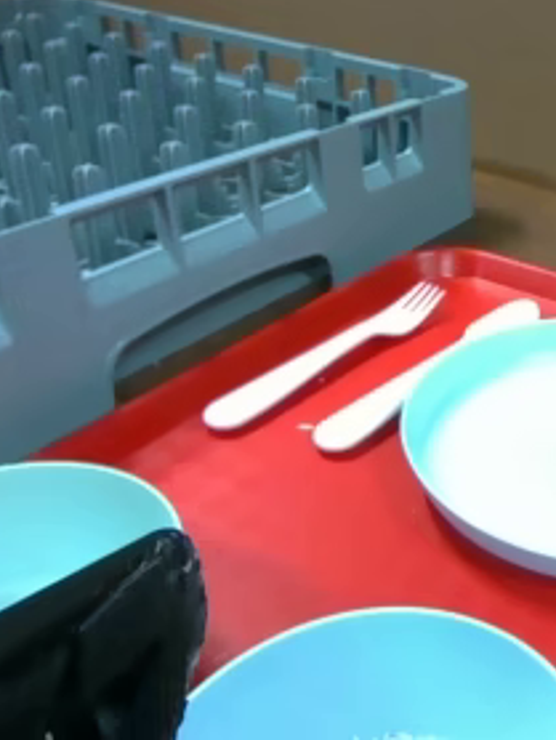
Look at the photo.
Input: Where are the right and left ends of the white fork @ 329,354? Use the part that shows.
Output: 442,291 and 206,423
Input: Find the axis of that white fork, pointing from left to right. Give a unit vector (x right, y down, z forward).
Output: [0.74, -0.42, 0.52]
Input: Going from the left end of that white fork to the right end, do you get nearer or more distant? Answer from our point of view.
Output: more distant
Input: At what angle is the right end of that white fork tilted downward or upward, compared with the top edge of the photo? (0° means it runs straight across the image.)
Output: 29 deg upward
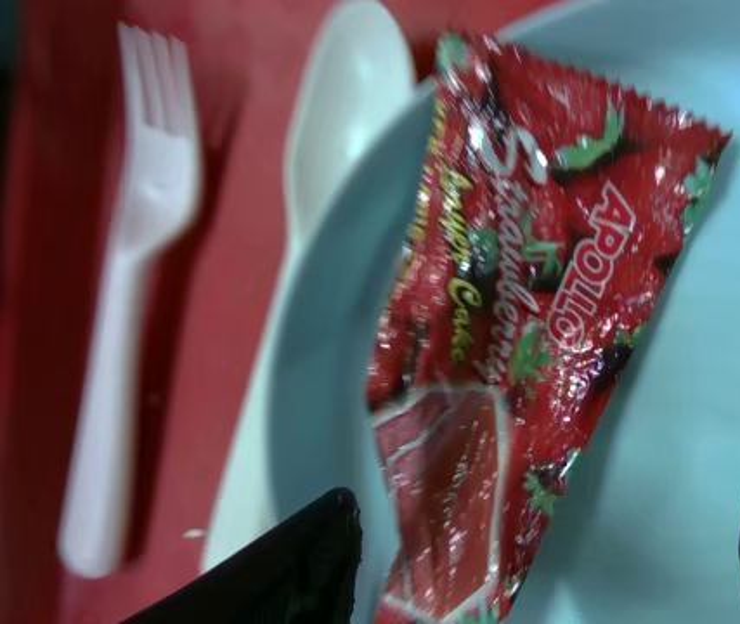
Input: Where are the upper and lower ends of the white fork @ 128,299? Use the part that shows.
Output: 178,40 and 74,579
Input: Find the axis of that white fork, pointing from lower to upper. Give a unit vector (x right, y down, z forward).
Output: [0.24, -0.94, -0.25]
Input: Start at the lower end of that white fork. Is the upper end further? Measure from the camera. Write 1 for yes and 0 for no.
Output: 0
